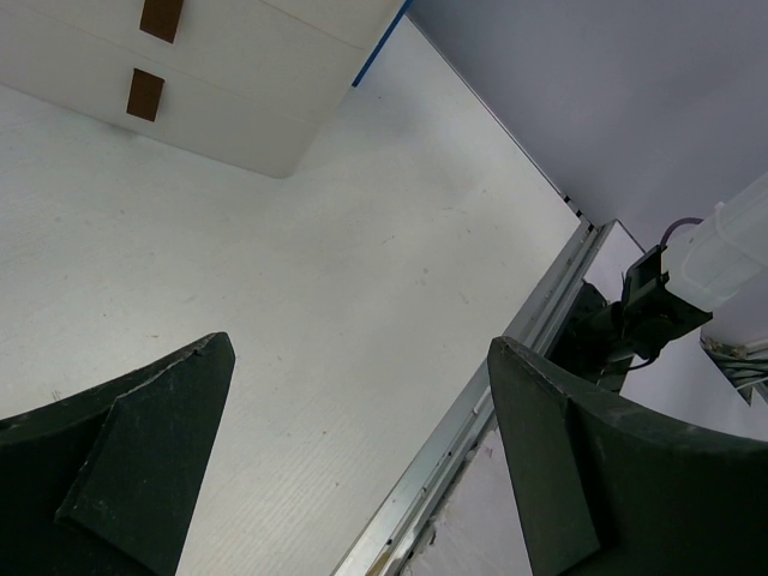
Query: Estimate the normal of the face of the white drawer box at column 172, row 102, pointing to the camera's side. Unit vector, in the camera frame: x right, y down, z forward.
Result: [0.04, 0.88, -0.47]
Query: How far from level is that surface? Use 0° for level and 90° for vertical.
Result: 90°
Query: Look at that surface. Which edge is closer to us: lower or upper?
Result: upper
